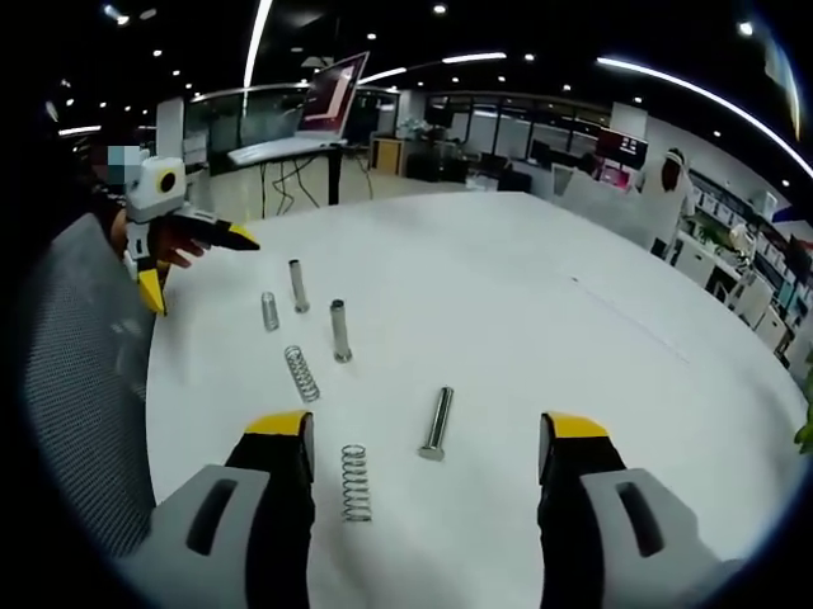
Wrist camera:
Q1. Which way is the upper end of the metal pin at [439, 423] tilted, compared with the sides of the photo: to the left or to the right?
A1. To the right

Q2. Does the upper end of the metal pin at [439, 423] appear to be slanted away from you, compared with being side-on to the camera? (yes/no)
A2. Yes

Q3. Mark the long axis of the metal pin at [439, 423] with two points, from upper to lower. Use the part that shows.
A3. [447, 387] and [429, 459]

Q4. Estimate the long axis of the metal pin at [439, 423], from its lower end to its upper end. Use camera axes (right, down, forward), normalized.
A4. (0.28, -0.54, 0.79)

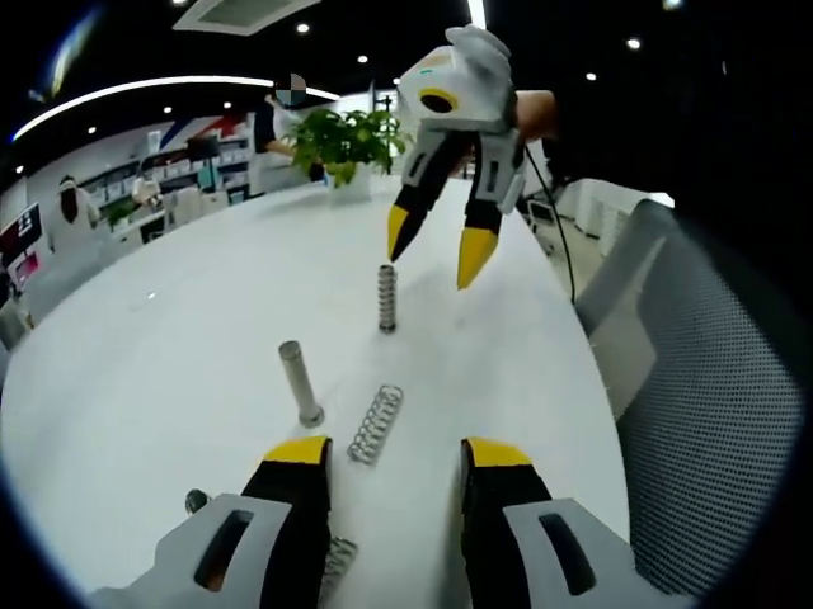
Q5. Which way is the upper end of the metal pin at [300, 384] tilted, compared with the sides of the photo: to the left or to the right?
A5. To the left

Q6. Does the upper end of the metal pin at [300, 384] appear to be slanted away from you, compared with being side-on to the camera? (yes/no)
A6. No

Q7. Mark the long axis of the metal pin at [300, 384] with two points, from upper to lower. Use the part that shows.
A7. [287, 342] and [315, 426]

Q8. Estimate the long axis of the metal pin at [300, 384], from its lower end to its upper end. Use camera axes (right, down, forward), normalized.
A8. (0.04, -0.85, -0.52)

